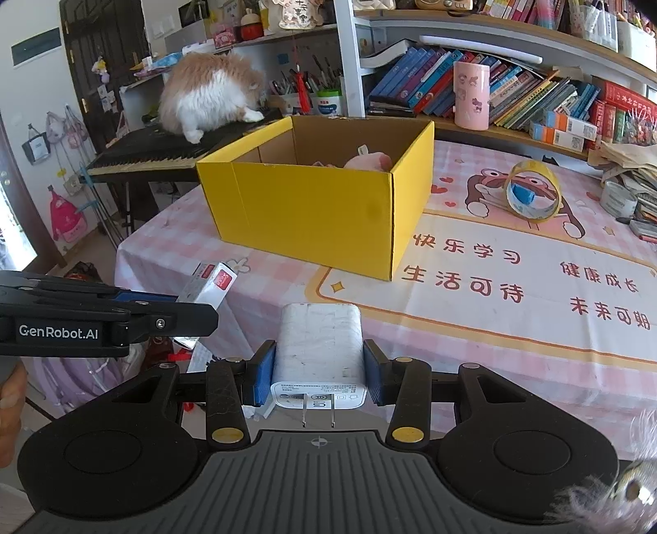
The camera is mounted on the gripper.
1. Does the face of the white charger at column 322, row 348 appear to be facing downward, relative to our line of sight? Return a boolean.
False
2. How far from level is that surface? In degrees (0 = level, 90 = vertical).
8°
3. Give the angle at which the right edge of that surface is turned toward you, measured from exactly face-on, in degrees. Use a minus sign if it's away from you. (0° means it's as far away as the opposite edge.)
-3
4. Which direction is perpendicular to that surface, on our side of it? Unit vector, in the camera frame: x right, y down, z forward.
x=0.05, y=-0.79, z=-0.61
